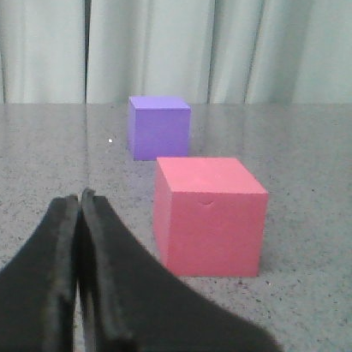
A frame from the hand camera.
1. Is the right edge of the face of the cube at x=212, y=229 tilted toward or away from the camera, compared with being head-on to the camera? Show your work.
Normal (right, down, forward): [0.17, 0.38, -0.91]
Result: Away from the camera
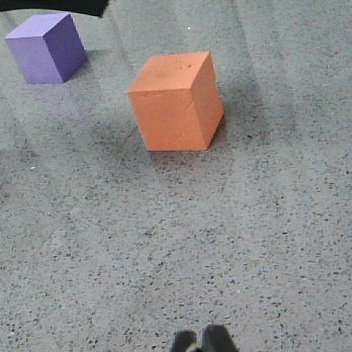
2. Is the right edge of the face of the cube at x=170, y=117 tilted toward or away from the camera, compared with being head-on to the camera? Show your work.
Normal (right, down, forward): [-0.32, 0.63, -0.70]
Result: Toward the camera
